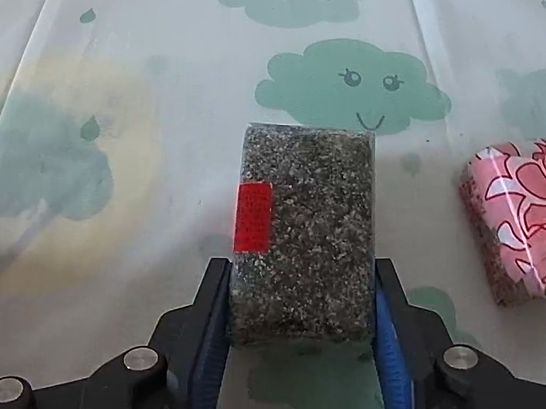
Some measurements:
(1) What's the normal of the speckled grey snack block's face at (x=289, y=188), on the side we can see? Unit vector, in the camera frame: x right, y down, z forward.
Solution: x=0.03, y=-0.36, z=-0.93
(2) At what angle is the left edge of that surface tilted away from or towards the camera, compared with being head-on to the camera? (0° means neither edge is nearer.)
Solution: Towards the camera by 4°
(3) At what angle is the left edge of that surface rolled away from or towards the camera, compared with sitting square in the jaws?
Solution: Towards the camera by 4°
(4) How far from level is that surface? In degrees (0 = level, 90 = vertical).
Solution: 2°
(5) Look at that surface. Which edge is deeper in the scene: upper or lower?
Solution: The upper edge
